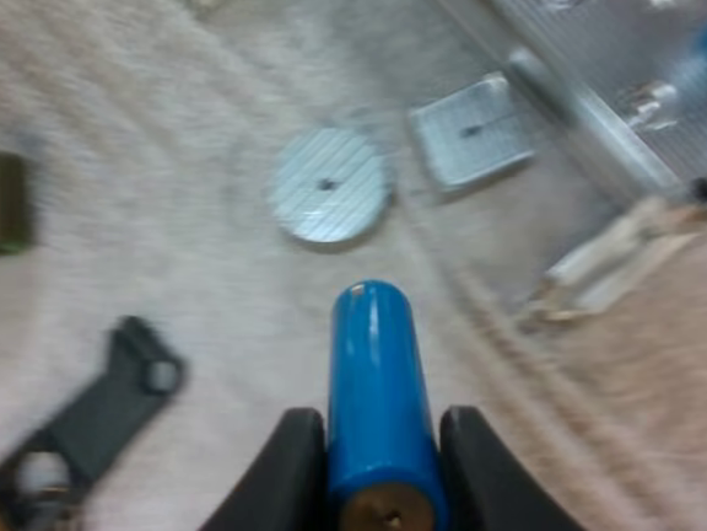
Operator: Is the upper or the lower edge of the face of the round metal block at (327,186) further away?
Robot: Upper.
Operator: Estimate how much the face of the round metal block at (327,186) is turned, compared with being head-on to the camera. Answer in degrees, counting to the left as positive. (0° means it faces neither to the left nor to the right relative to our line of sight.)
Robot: 7
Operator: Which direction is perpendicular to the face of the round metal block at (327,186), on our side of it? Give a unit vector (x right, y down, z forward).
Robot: [-0.08, -0.16, -0.98]
